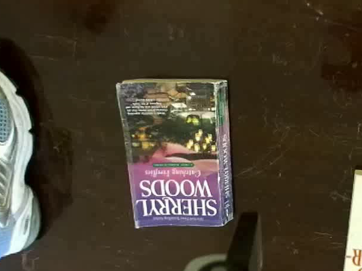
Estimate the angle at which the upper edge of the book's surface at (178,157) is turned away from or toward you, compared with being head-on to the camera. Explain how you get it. Normal (right, down, forward): x=-0.25, y=0.24, z=-0.94
Result: Toward by 17°
